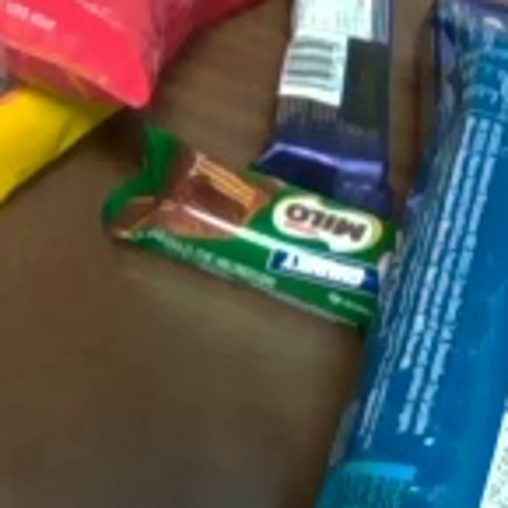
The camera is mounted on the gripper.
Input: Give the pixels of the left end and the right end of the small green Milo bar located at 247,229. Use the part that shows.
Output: 115,177 and 385,284
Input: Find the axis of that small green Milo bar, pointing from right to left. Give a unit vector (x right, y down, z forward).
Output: x=-0.93, y=-0.37, z=-0.01
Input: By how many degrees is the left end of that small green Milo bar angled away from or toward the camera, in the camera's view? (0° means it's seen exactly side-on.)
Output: 0 degrees
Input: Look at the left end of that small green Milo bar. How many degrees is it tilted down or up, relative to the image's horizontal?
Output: 22 degrees up
